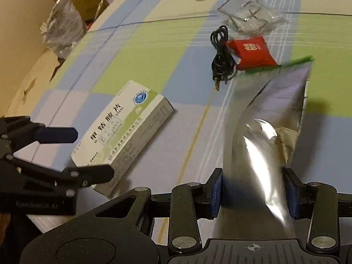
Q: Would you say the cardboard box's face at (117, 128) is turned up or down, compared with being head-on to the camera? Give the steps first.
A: Normal (right, down, forward): (-0.41, -0.50, -0.77)
Result: up
